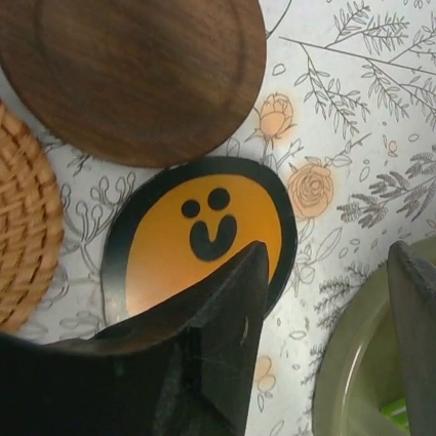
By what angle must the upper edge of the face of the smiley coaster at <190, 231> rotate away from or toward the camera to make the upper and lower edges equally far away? Turn it away from the camera by 15 degrees
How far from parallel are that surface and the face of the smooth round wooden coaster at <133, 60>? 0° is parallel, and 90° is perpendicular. 1 degree
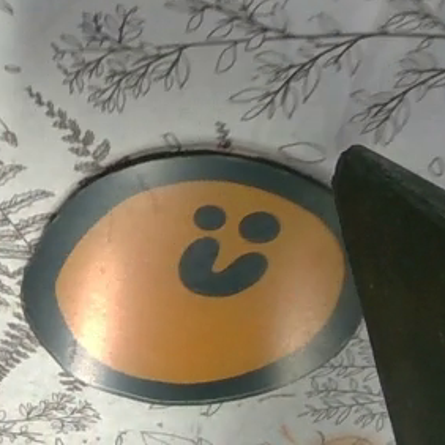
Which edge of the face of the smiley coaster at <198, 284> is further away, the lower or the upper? Lower
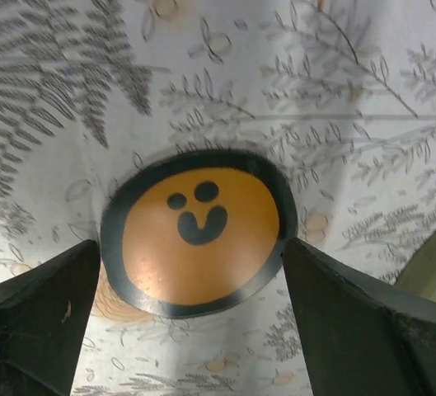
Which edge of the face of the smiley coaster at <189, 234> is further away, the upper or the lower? Lower
